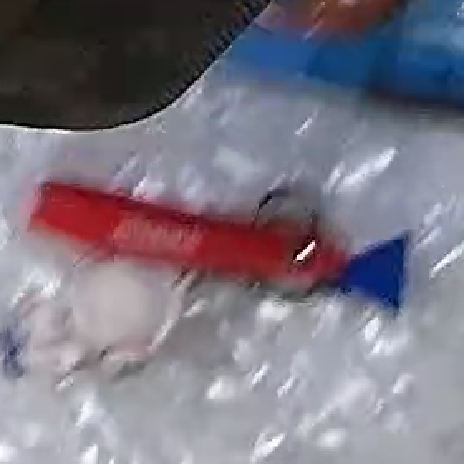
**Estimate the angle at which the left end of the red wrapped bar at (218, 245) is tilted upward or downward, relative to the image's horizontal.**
11 degrees up.

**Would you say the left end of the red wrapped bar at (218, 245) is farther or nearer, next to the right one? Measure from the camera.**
Nearer.

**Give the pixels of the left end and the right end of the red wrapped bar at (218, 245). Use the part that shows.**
(33, 201) and (407, 273)

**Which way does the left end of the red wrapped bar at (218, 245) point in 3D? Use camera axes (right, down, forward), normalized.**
(-0.94, -0.21, -0.26)

